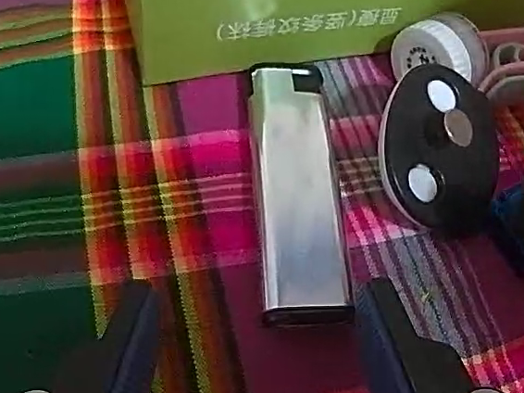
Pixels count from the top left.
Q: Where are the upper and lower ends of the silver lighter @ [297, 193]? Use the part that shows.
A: [285, 63] and [307, 324]
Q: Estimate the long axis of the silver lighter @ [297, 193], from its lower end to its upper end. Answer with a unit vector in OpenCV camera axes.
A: [-0.04, -0.85, 0.53]
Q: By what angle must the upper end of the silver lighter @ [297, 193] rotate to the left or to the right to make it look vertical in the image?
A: turn it 5 degrees to the right
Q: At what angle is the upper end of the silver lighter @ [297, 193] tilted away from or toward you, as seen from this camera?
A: 34 degrees away from me
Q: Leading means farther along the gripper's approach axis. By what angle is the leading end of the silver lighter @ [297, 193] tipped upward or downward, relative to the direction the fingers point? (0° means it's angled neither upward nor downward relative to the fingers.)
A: 38 degrees upward
